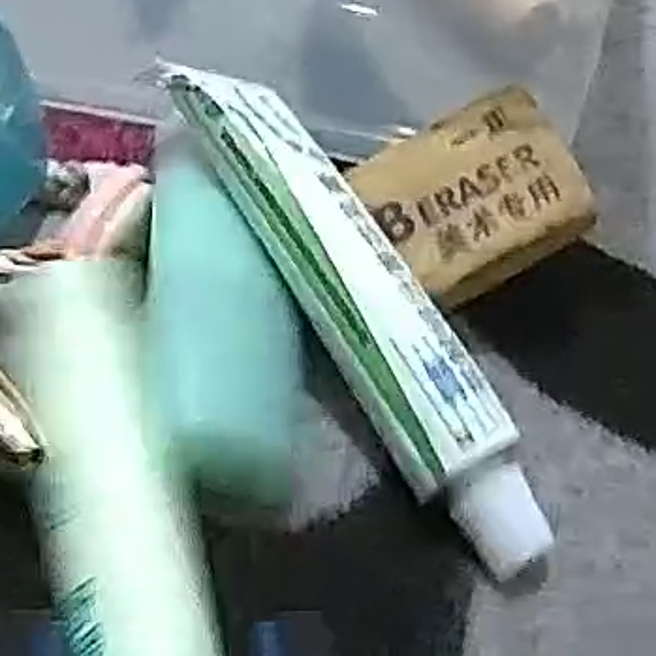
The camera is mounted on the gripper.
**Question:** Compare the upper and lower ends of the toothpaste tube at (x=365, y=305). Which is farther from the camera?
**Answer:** Upper.

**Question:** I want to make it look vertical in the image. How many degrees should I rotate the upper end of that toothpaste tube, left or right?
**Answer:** Turn it right by 33°.

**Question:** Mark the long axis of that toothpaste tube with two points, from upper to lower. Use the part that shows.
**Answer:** (x=189, y=47) and (x=531, y=569)

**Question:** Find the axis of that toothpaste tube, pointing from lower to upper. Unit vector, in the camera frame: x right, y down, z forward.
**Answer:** x=-0.51, y=-0.80, z=0.30

